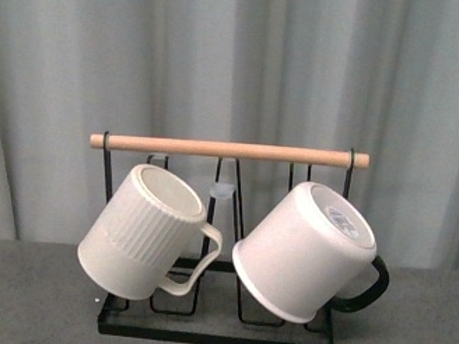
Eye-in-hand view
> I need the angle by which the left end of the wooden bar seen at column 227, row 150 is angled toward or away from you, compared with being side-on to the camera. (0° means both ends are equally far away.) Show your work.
Ends: left column 90, row 140; right column 369, row 160
Axis, right to left (right, down, forward): [-0.99, -0.08, 0.06]
Result: away from me by 4°
